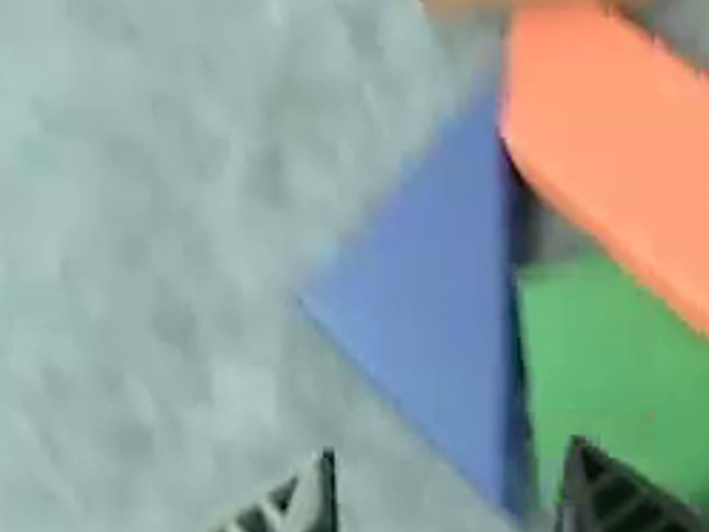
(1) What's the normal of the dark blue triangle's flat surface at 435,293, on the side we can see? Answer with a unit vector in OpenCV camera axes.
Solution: (-0.36, -0.32, -0.88)
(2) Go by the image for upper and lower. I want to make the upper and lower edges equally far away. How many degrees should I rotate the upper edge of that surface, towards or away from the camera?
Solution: turn it towards the camera by 19°
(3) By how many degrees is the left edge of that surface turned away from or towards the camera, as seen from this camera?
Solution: away from the camera by 18°
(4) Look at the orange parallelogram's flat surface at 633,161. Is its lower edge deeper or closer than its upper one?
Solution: closer
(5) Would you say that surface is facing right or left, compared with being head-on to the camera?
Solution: left
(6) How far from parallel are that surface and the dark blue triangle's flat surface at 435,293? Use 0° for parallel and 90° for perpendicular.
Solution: 8°
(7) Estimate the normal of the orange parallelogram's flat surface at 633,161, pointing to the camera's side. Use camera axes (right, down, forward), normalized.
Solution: (-0.43, -0.41, -0.81)
